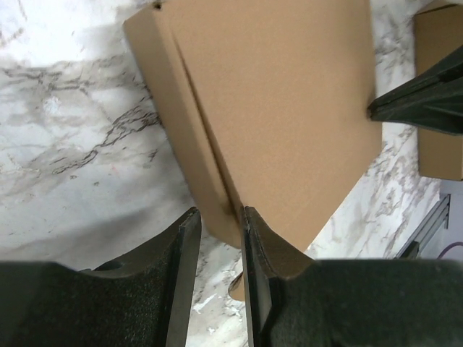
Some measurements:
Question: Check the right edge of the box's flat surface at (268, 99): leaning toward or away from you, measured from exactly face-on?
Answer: Away.

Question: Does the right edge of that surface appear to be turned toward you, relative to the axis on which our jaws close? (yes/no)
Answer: No.

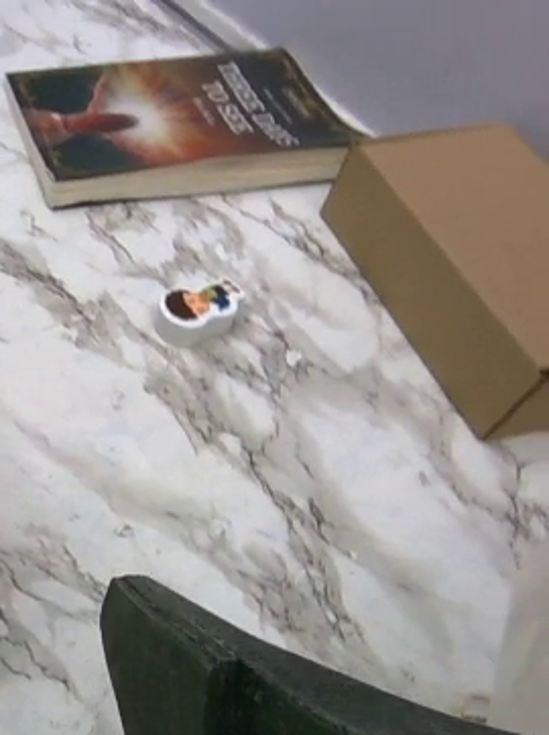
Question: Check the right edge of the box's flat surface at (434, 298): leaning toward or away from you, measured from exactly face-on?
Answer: Toward.

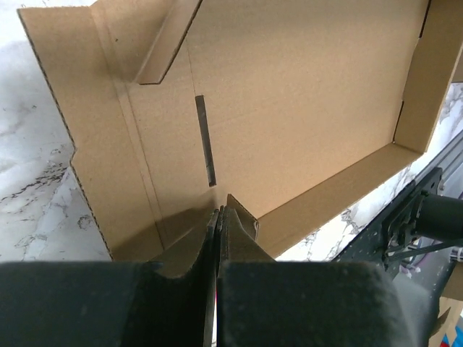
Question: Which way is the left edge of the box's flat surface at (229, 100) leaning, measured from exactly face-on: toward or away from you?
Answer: Toward.

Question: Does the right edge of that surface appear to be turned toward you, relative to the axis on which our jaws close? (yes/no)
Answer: No.

